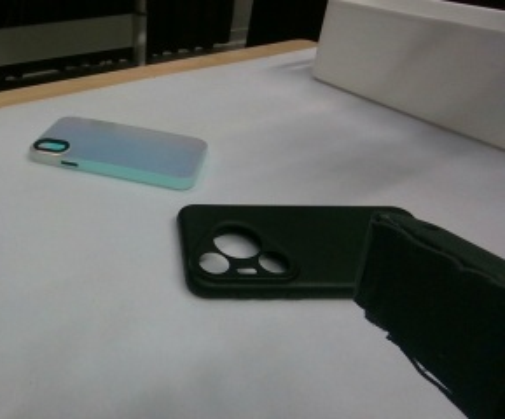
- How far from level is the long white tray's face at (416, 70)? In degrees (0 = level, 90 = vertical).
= 88°
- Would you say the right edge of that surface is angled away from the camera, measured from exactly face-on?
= No
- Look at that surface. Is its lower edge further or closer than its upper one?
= Further
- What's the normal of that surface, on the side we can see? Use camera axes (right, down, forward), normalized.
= [-0.69, 0.36, -0.63]
